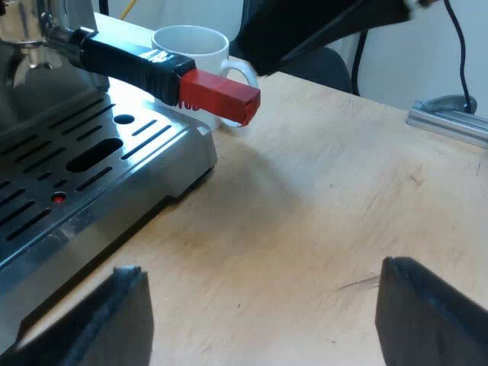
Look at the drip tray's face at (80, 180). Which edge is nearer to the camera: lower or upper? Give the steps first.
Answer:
Normal (right, down, forward): [0.09, -0.78, -0.62]
Result: Lower.
